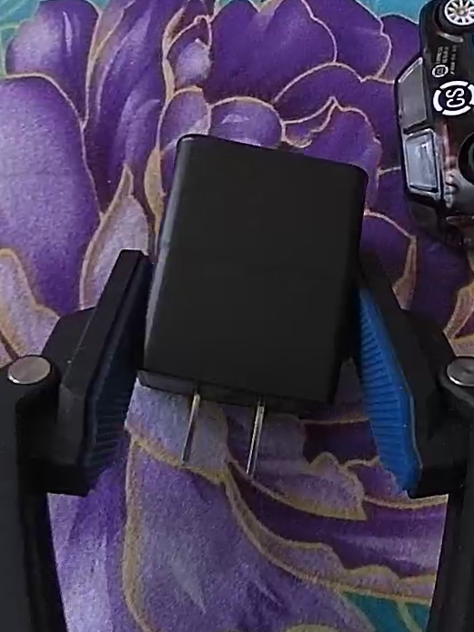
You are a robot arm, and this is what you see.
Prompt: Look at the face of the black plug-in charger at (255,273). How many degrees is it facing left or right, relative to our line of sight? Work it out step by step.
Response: Normal (right, down, forward): x=0.01, y=-0.14, z=-0.99
Result: 3° right

